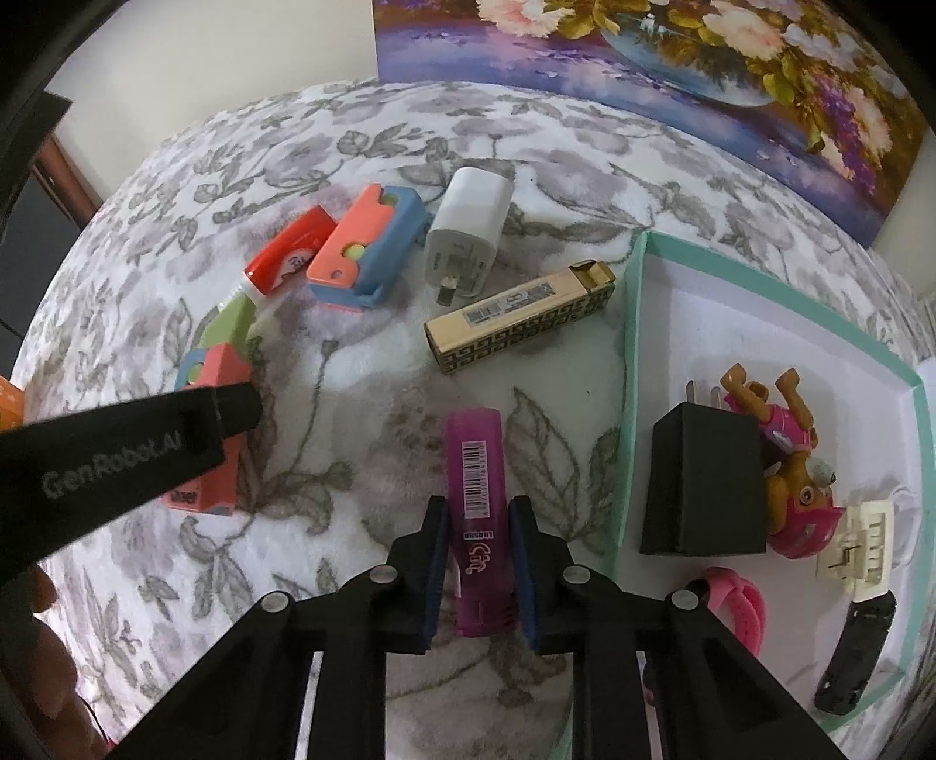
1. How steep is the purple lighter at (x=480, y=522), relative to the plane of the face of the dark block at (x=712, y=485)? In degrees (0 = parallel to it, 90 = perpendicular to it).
5 degrees
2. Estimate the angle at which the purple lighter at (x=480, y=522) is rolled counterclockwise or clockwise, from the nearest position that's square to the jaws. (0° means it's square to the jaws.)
CCW by 5 degrees
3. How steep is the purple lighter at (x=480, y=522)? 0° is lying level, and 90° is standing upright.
0 degrees
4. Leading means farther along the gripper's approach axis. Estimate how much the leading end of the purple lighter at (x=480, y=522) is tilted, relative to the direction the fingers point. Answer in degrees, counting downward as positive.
-57
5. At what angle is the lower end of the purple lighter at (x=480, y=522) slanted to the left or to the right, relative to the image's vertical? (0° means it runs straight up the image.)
right by 4 degrees
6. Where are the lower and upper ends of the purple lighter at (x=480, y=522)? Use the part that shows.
(x=488, y=636) and (x=472, y=408)
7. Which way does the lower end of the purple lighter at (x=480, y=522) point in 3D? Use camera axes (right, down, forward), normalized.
(0.06, 0.92, -0.39)
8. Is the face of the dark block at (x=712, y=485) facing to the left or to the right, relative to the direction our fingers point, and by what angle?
left by 4 degrees
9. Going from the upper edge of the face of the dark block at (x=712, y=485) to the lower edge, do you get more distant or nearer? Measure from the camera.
nearer
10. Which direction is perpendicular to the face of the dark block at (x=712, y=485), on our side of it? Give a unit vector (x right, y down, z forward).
(-0.06, -0.46, -0.89)
